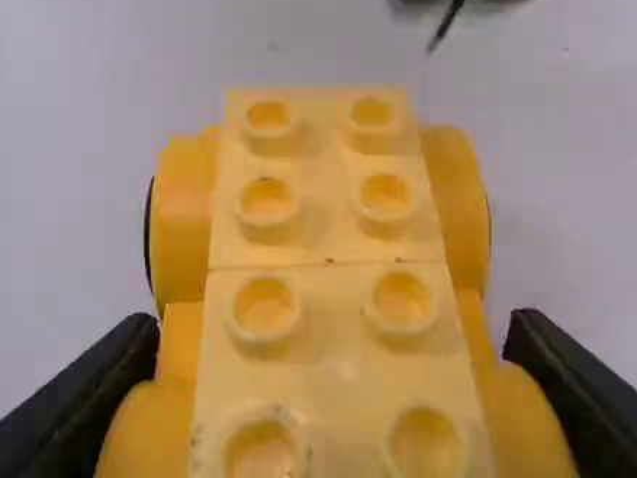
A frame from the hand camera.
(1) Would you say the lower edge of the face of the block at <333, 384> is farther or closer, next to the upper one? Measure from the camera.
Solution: closer
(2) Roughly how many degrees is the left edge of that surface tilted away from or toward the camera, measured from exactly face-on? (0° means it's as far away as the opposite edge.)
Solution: toward by 1°
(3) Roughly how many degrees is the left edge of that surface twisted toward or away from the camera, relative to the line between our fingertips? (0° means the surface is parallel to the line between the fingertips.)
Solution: toward by 2°
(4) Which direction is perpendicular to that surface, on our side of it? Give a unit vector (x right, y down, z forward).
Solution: x=-0.01, y=-0.57, z=-0.82
